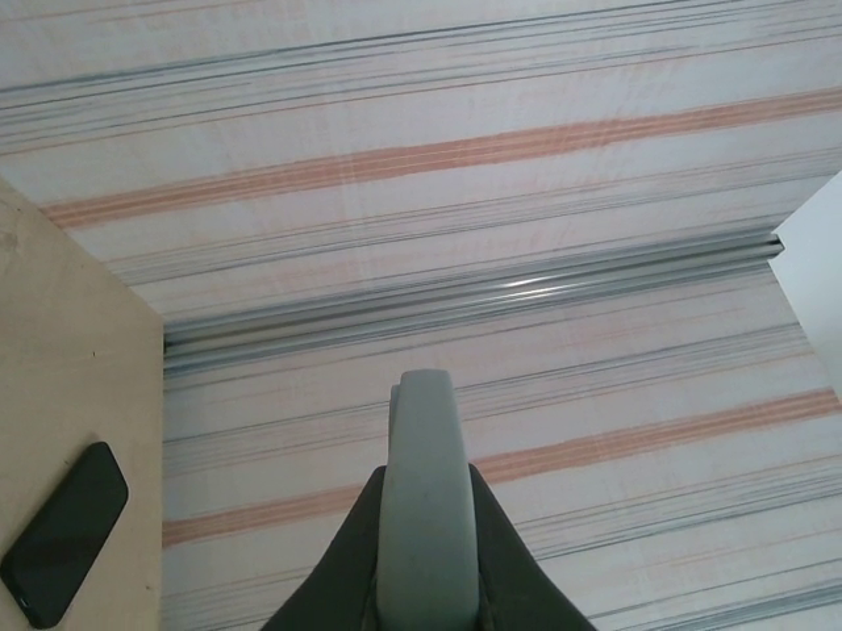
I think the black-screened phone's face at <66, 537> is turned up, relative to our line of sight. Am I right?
Yes.
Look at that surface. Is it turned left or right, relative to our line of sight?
Right.
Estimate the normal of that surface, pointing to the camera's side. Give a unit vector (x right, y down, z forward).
[0.98, -0.20, 0.04]
